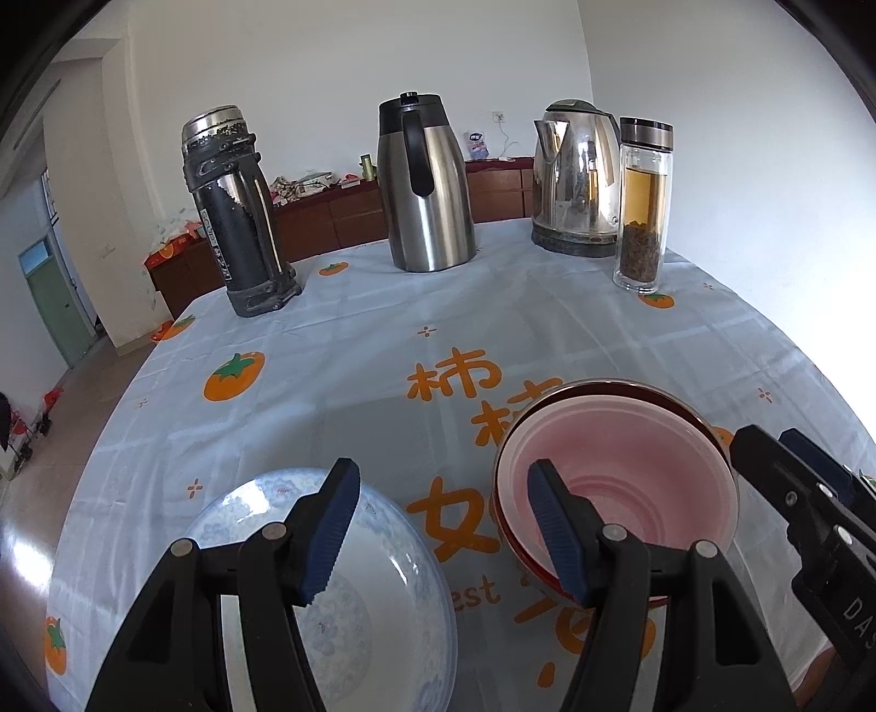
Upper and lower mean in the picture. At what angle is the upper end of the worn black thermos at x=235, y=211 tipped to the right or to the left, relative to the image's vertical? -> to the left by 15 degrees
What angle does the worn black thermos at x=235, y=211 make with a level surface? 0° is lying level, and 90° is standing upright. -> 87 degrees
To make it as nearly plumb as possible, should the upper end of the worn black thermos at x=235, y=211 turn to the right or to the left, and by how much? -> turn it to the left by 3 degrees
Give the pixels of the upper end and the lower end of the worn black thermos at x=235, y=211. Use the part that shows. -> x=213, y=108 and x=269, y=314
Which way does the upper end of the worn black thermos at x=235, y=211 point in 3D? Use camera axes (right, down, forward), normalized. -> [-0.12, -0.82, -0.56]
